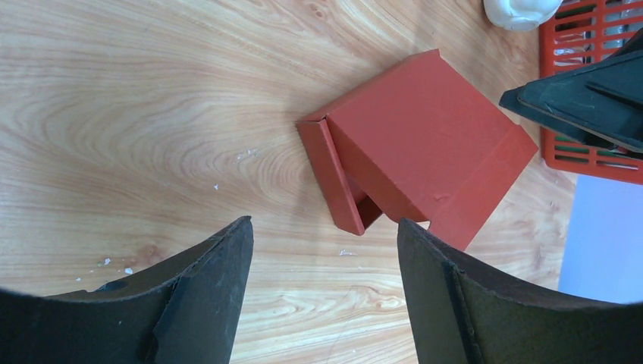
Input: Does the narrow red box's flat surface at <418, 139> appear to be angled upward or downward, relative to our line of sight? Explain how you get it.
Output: Normal (right, down, forward): [0.27, -0.43, -0.86]
Result: Up.
